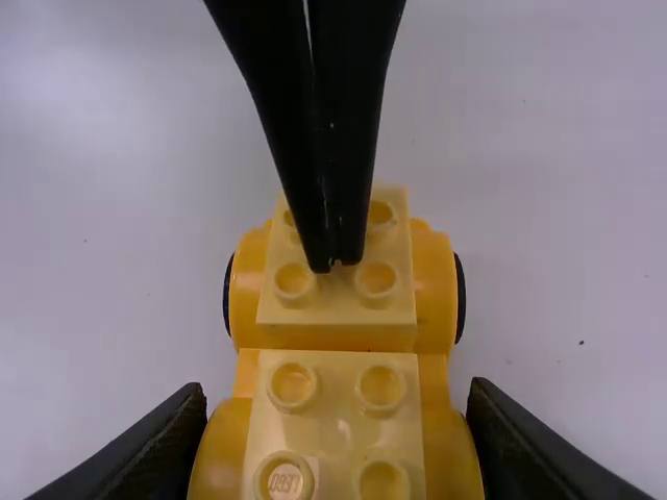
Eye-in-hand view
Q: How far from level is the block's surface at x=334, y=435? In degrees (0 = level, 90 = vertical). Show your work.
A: Normal (right, down, forward): x=-0.07, y=-0.51, z=-0.86
Up: x=-0.05, y=-0.54, z=-0.84
Result: 2 degrees.
